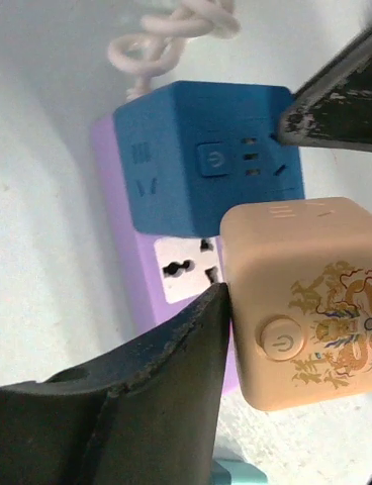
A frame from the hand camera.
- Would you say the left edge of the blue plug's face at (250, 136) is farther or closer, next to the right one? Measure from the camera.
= Closer.
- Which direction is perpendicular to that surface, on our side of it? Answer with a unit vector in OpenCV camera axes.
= [0.38, 0.07, -0.92]
